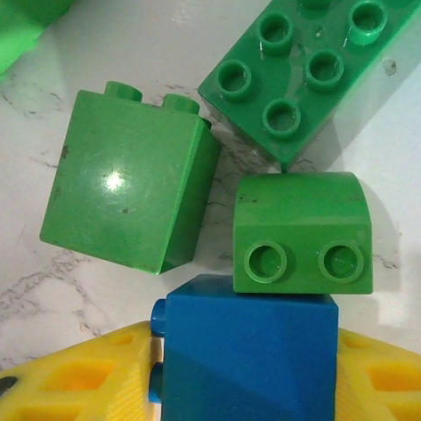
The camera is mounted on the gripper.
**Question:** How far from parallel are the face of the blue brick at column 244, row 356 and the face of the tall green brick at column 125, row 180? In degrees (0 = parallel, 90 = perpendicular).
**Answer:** 1°.

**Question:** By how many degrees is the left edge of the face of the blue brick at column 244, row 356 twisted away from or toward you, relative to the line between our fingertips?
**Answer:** Away by 5°.

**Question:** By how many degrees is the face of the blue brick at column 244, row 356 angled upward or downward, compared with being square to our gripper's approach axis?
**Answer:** Up by 26°.

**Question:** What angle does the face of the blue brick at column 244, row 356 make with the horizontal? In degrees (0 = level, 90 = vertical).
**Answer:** 2°.

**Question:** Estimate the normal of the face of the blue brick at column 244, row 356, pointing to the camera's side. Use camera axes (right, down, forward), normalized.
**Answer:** x=-0.18, y=-0.02, z=-0.98

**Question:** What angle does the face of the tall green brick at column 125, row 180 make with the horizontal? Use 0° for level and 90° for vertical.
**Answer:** 1°.

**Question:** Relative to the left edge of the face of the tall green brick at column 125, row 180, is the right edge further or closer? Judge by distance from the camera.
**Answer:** Closer.

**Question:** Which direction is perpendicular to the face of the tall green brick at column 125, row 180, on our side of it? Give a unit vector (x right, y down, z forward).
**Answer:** x=-0.18, y=-0.04, z=-0.98

